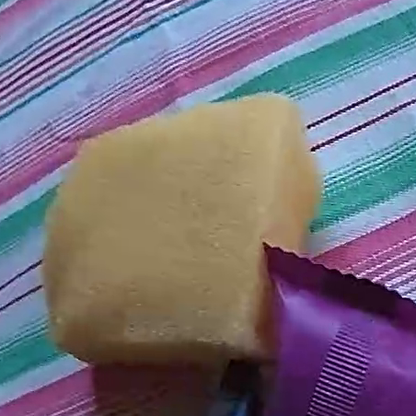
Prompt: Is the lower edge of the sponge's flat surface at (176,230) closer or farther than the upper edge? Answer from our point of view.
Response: Closer

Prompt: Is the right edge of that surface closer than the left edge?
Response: Yep

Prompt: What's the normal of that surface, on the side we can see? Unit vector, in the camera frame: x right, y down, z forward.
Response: [-0.42, -0.36, -0.83]

